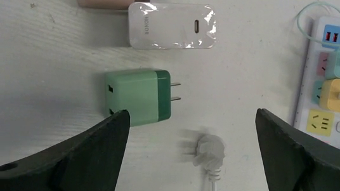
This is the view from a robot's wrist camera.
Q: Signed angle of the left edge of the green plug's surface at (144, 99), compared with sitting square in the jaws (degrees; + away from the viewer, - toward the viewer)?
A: -38
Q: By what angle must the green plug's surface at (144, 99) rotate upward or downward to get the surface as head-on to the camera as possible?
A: turn it up by 10°
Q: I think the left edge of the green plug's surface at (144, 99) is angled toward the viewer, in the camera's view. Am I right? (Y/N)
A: Y
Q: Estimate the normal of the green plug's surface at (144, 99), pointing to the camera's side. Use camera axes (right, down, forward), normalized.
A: (0.50, 0.15, -0.85)
